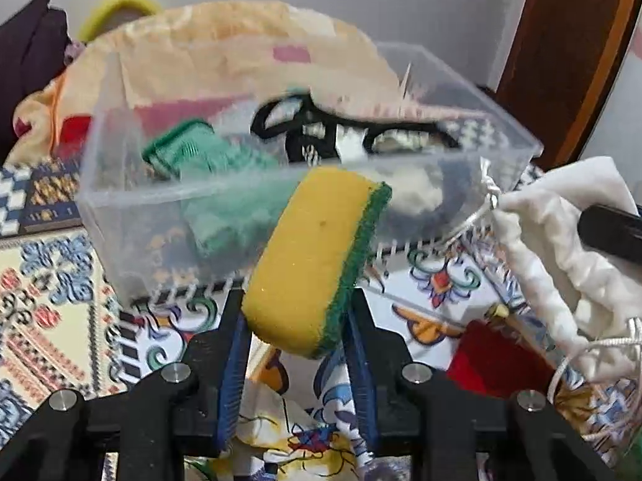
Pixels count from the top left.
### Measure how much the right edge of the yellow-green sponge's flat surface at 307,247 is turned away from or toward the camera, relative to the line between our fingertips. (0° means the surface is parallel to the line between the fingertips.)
1° toward the camera

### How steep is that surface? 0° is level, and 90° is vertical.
14°

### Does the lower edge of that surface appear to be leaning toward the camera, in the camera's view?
yes

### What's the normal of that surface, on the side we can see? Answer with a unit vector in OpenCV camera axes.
x=0.05, y=-0.49, z=-0.87

